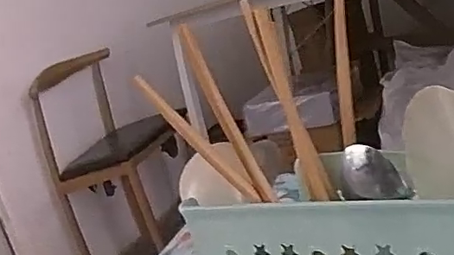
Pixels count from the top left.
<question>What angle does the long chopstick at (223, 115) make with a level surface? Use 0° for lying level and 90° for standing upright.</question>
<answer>68 deg</answer>
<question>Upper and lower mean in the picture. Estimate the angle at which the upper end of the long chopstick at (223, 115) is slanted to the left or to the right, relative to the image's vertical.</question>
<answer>27 deg left</answer>
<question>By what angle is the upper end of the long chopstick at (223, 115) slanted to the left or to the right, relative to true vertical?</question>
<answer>15 deg left</answer>
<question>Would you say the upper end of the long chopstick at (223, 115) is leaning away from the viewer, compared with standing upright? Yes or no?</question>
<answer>Yes</answer>
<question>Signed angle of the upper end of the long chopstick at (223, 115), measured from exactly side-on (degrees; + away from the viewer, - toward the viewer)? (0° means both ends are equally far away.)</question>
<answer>5</answer>
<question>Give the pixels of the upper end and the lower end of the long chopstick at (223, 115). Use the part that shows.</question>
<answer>(180, 25) and (273, 203)</answer>
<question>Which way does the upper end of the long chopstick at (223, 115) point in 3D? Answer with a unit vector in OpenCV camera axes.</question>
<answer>x=-0.52, y=-0.85, z=0.06</answer>
